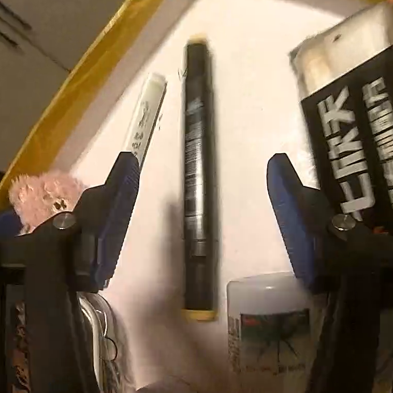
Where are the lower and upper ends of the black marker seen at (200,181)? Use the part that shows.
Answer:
(202,320) and (198,40)
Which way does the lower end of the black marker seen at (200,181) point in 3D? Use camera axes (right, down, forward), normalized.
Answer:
x=0.01, y=0.99, z=-0.16
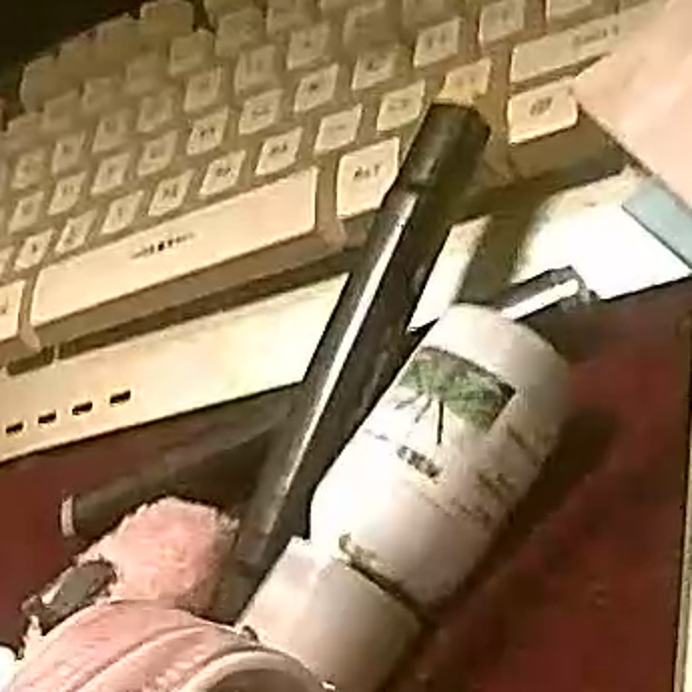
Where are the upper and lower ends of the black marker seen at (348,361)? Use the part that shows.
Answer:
(473,108) and (227,615)
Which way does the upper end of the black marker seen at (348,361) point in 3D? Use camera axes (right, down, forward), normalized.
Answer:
x=0.43, y=-0.87, z=0.25
